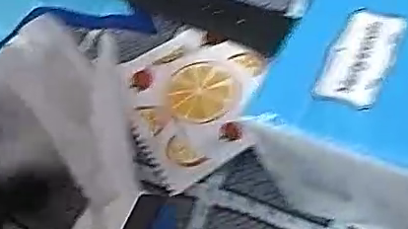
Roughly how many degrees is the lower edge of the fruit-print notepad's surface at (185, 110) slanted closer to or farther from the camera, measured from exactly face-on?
closer by 34°
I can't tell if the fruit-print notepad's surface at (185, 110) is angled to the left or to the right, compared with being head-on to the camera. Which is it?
left
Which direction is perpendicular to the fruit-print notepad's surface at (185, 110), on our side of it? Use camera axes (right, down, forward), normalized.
[-0.30, -0.53, -0.79]
